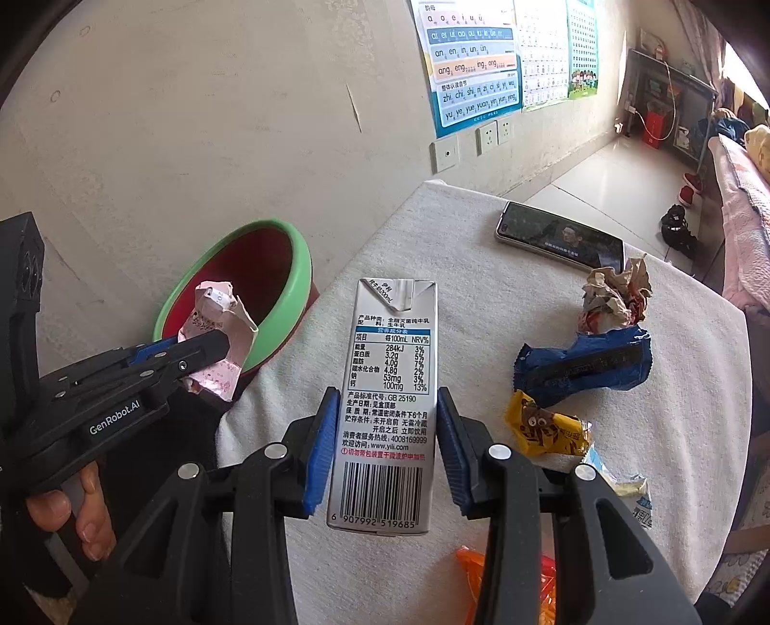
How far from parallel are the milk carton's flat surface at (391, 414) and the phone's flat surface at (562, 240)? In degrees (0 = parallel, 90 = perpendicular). 9°.
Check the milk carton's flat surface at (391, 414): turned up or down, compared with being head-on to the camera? Up.
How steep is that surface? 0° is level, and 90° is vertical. 10°.
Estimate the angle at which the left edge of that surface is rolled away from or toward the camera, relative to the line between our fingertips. 4° away.
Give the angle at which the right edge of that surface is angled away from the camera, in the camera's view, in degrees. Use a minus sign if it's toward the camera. -2
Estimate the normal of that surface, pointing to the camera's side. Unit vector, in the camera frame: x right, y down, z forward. [-0.06, -0.50, -0.86]
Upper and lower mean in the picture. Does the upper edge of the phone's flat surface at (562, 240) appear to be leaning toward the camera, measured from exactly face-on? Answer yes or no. No.
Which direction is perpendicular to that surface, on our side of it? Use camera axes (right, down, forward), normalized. [-0.21, -0.54, -0.82]
